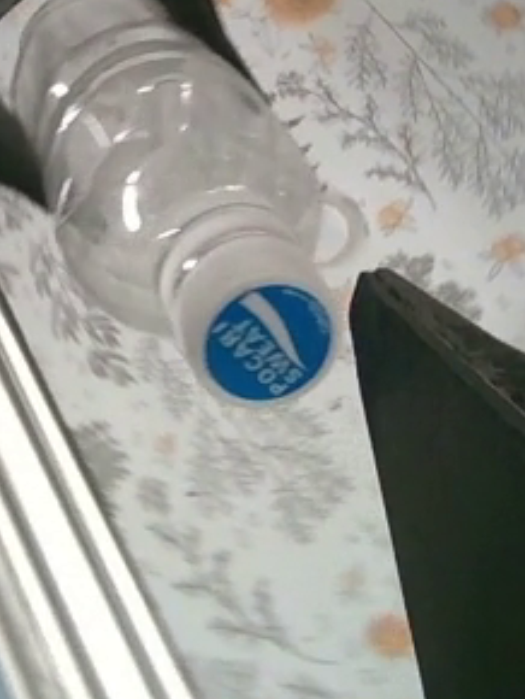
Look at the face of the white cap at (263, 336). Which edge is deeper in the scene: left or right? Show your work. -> Normal (right, down, forward): [0.25, 0.51, -0.83]
Result: The right edge.
